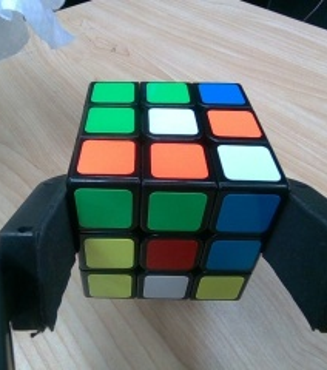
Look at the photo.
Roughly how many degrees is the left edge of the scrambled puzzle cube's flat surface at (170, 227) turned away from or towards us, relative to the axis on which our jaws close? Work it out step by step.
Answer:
Normal (right, down, forward): [0.06, 0.62, -0.78]
Line between the fingertips: [1.00, 0.01, 0.09]
Result: 0 degrees
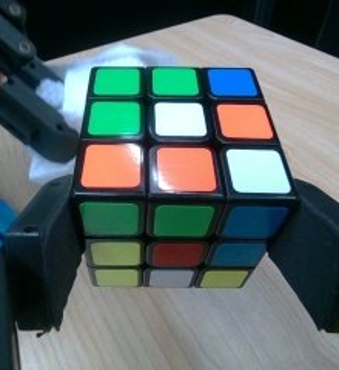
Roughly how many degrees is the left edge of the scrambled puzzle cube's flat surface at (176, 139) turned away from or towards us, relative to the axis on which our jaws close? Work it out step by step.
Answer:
Normal (right, down, forward): [0.09, -0.60, -0.80]
Line between the fingertips: [1.00, 0.01, 0.09]
Result: 1 degree towards
